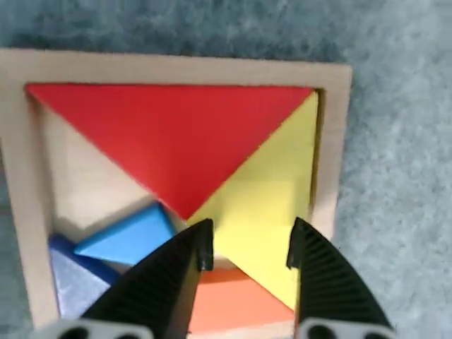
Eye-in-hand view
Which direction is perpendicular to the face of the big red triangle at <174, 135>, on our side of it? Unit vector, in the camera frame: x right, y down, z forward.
[0.16, 0.25, -0.95]

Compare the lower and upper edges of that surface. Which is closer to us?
Upper

